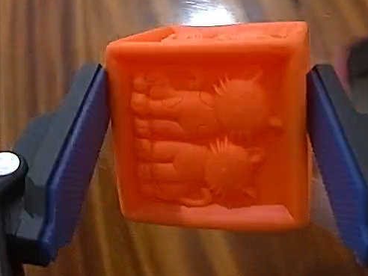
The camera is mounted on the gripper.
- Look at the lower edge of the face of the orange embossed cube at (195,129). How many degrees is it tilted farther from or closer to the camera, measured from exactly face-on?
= farther by 14°
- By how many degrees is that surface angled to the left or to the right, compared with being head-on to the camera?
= left by 11°
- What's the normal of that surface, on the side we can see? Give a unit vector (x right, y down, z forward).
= (-0.22, 0.25, -0.94)
